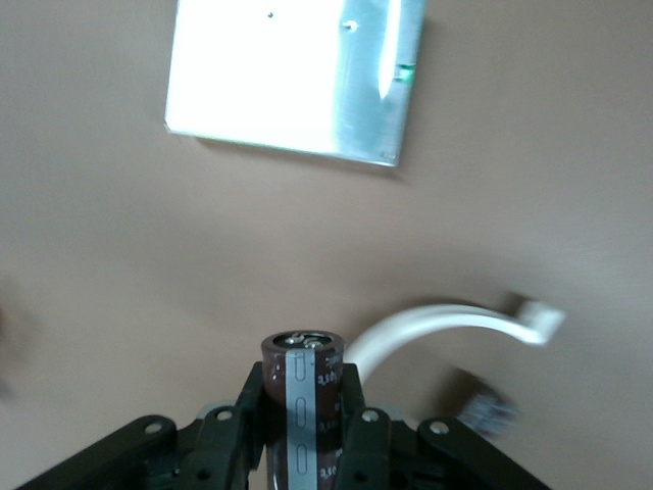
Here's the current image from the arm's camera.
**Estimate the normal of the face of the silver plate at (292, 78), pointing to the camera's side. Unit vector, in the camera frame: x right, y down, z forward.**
x=-0.07, y=0.15, z=-0.99

